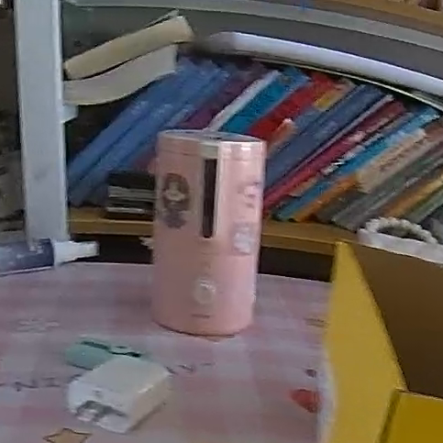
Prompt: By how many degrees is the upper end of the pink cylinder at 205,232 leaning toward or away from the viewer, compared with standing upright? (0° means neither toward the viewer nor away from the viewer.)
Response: 0°

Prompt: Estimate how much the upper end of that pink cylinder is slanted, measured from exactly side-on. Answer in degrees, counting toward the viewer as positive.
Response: 15

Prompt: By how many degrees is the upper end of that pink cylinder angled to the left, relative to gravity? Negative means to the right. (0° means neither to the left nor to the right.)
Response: 1

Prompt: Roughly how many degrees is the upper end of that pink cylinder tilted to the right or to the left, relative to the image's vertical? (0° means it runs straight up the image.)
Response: right by 3°

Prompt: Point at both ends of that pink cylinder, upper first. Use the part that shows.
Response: 209,130 and 200,335

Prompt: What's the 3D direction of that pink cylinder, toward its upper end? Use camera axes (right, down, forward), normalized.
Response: [0.07, -0.97, -0.23]

